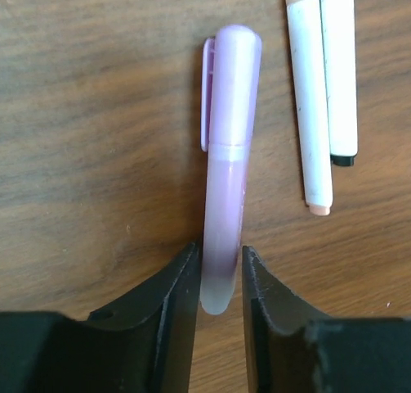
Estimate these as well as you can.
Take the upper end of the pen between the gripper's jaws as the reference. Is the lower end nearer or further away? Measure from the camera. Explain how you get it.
Ends: lower x=217, y=314; upper x=235, y=24
Axis, upper to lower (right, down, forward): (-0.04, 0.94, 0.33)
Result: further away
